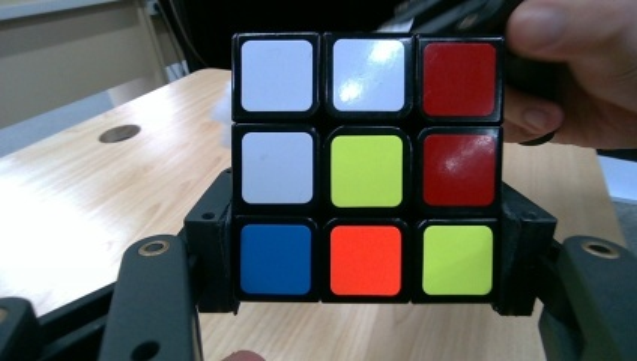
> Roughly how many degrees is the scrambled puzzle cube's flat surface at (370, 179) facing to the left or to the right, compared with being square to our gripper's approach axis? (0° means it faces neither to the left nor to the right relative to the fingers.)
2 degrees left.
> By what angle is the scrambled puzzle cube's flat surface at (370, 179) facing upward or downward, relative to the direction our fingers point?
13 degrees up.
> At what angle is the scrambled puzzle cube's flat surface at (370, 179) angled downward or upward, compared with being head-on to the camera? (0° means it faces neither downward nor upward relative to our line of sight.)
5 degrees down.
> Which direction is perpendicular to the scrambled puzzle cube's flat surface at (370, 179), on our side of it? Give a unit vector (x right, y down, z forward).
(-0.03, 0.08, -1.00)
